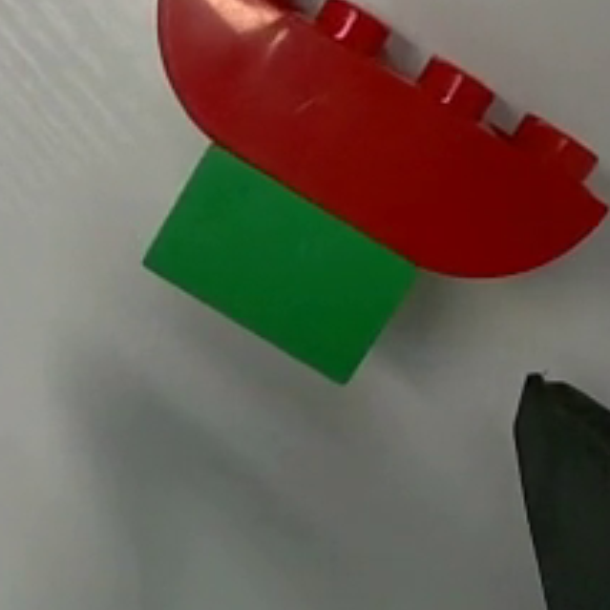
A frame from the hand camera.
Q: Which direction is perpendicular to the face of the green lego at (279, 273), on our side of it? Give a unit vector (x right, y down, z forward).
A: (-0.09, 0.27, -0.96)
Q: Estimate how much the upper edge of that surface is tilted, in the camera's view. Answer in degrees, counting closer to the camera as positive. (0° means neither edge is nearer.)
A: 14
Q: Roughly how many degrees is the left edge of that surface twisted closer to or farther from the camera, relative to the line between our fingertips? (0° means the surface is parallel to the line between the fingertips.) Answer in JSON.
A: {"direction": "farther", "degrees": 6}
